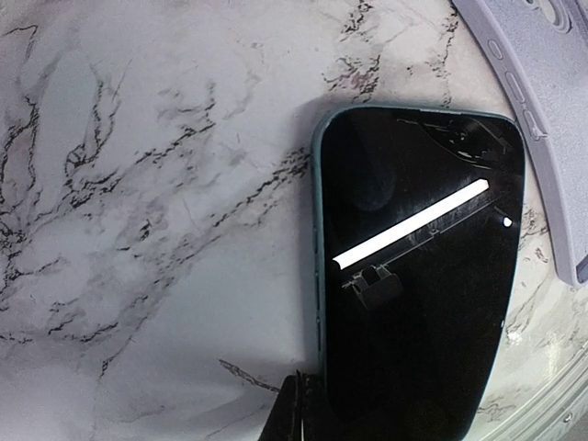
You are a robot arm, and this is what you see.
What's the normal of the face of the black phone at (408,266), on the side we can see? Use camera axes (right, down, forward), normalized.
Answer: (0.12, 0.16, -0.98)
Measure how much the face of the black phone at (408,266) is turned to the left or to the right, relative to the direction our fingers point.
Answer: 9° to the right
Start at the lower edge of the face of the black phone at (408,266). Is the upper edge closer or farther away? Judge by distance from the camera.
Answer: closer
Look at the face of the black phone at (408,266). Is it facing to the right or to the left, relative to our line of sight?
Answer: to the right
